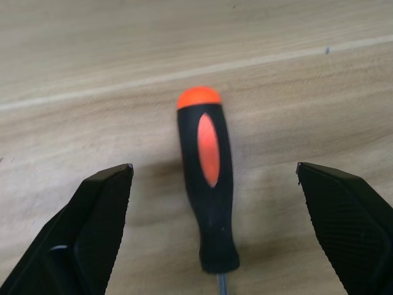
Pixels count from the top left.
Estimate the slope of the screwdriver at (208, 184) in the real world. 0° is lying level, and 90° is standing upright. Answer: 7 deg.
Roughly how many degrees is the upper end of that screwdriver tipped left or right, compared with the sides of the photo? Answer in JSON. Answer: {"direction": "left", "degrees": 8}
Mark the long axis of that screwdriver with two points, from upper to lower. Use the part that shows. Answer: (193, 87) and (224, 294)
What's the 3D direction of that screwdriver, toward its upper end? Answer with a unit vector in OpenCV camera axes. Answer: x=-0.15, y=-0.99, z=0.03
